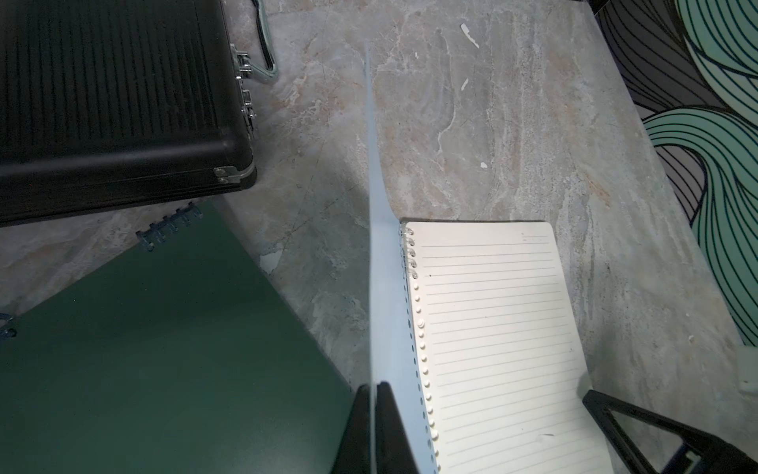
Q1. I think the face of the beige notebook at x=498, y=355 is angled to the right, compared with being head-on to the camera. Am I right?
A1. Yes.

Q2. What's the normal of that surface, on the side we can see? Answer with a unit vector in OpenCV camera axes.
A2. [0.26, -0.26, -0.93]

